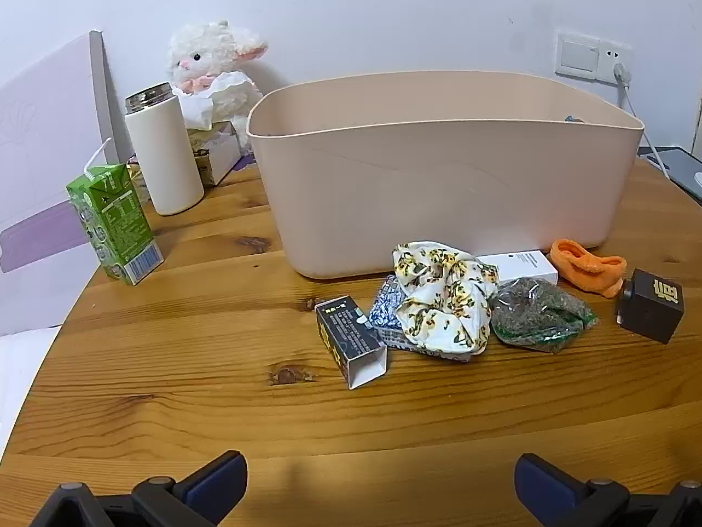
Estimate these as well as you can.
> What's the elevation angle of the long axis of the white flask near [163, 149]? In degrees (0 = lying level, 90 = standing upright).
88 degrees.
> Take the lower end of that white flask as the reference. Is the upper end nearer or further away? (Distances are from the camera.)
Nearer.
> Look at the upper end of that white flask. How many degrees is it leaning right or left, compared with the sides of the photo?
Left by 15 degrees.
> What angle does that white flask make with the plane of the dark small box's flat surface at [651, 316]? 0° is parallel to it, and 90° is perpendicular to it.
0 degrees.
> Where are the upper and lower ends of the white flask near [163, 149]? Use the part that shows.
[148, 88] and [182, 211]
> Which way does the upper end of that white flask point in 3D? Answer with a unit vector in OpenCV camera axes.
x=-0.08, y=-0.81, z=-0.58
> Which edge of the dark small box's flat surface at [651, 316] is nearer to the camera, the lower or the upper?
The upper edge.
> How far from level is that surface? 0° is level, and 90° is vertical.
89 degrees.
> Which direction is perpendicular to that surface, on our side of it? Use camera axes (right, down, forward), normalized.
x=-0.53, y=0.53, z=-0.67
